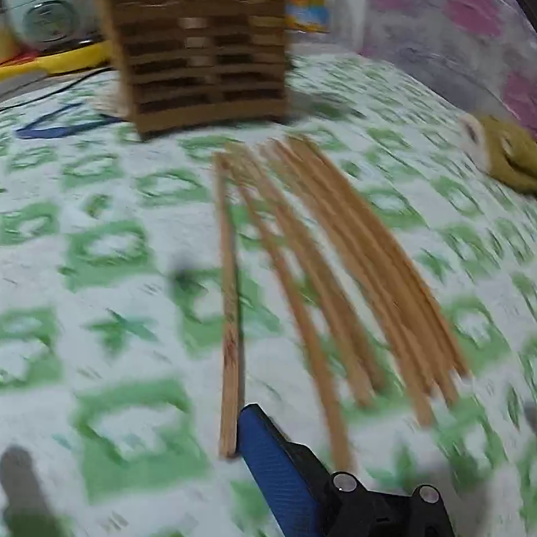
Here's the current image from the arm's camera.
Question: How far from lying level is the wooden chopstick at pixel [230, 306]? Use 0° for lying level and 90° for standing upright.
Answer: 0°.

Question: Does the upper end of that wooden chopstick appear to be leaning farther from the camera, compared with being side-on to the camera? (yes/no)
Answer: Yes.

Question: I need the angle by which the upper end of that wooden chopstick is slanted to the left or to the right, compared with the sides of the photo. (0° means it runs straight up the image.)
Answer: Left by 2°.

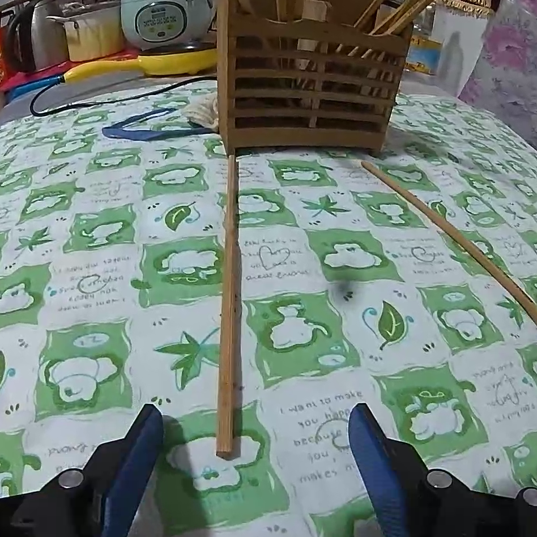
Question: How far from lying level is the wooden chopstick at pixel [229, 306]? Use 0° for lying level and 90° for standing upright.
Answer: 0°.

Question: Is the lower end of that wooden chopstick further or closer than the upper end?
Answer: Closer.

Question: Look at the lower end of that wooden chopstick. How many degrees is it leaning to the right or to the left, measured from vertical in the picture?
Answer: Left by 1°.

